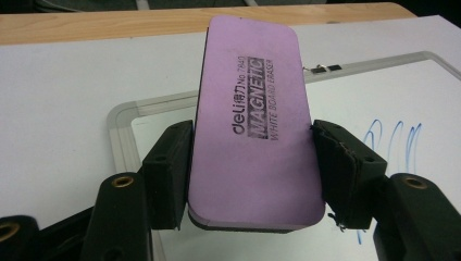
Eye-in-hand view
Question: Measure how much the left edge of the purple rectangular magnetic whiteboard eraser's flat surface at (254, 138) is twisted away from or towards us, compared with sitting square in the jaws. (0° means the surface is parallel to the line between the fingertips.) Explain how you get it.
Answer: Normal (right, down, forward): x=0.15, y=-0.47, z=-0.87
Line between the fingertips: x=1.00, y=0.00, z=0.00
Result: Towards by 8 degrees

